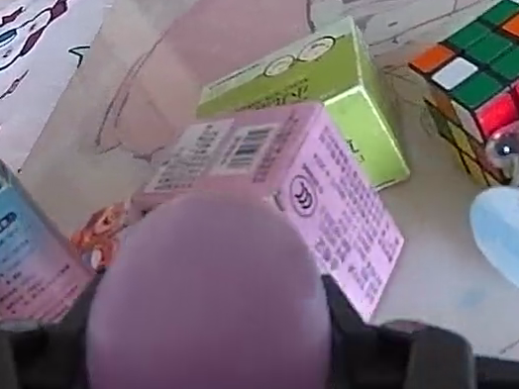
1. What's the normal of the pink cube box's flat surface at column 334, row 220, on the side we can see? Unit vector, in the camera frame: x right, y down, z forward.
(0.76, -0.03, -0.65)
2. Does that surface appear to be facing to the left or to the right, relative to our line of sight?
right
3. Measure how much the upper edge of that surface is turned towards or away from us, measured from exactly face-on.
away by 1°
